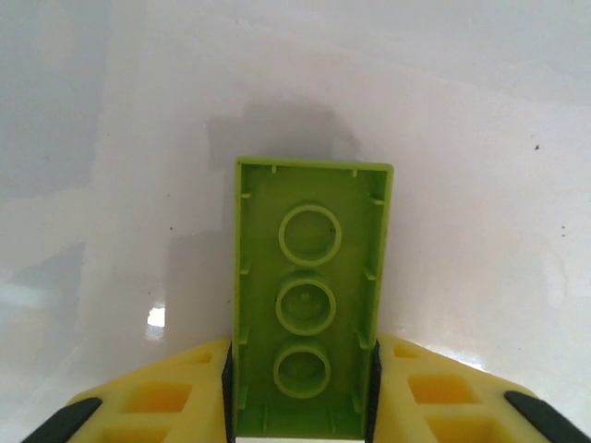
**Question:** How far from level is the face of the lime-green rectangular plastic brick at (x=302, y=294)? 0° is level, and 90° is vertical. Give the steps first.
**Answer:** Normal (right, down, forward): (0.03, 0.18, -0.98)
Up: (0.07, 0.19, -0.98)
Result: 3 deg

